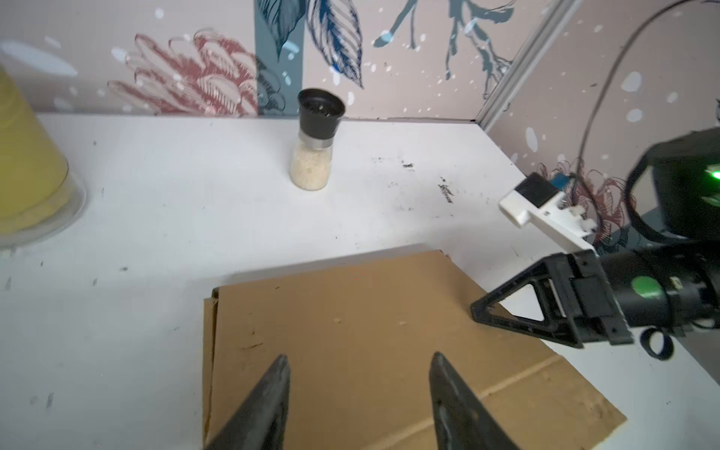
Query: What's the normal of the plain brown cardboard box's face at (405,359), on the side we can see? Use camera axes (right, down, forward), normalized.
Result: x=0.12, y=-0.88, z=-0.46
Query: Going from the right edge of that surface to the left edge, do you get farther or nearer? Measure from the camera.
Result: nearer
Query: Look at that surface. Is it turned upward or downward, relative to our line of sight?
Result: up
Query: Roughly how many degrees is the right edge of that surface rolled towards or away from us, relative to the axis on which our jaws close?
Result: 7° away
